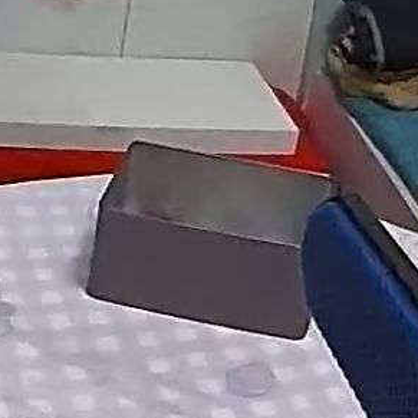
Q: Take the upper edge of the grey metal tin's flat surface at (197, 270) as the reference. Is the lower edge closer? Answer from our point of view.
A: no
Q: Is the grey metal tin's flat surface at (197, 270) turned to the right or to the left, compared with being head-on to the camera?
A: left
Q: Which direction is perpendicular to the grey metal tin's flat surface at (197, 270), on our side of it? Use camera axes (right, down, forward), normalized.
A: x=-0.14, y=0.49, z=-0.86
